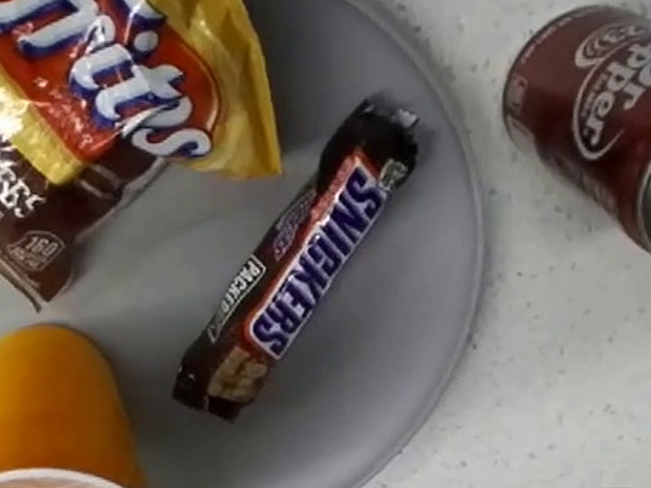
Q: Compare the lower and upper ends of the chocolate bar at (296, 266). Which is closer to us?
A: Upper
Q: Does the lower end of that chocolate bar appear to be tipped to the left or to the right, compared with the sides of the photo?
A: Left
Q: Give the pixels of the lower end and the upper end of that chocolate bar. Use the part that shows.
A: (197, 413) and (403, 108)
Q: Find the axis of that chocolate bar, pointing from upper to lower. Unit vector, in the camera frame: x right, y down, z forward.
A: x=-0.54, y=0.81, z=0.22
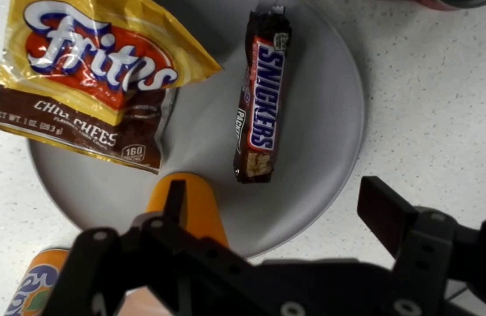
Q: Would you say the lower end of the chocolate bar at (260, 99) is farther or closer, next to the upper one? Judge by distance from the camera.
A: Farther
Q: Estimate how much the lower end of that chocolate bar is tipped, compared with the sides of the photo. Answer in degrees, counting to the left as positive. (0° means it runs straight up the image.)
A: 5
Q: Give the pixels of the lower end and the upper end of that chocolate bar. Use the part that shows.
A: (252, 184) and (268, 5)
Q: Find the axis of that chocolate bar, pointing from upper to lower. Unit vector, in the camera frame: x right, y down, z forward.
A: x=-0.06, y=0.86, z=0.51
